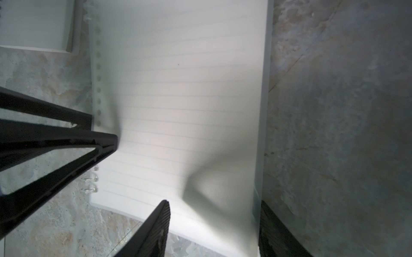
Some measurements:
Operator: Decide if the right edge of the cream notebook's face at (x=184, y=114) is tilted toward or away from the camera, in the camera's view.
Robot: toward
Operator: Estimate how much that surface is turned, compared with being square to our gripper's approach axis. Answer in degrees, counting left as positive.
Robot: 18
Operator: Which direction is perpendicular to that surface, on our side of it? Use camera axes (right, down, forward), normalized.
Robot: [-0.31, 0.09, -0.95]
